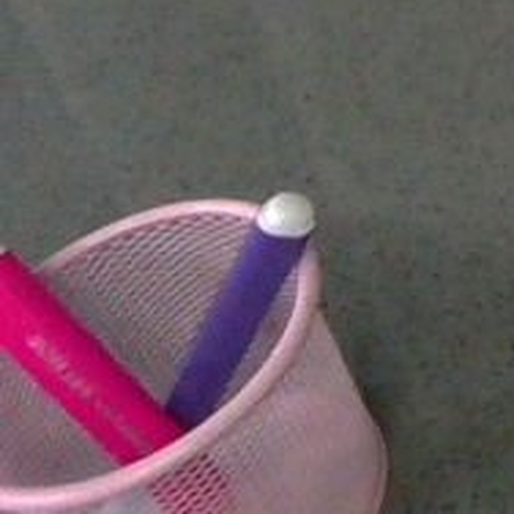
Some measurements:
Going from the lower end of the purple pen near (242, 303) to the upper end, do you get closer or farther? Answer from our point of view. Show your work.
Ends: upper (301, 195); lower (177, 424)
Axis, lower to upper (right, down, forward): [0.31, -0.70, -0.64]
Result: Closer.
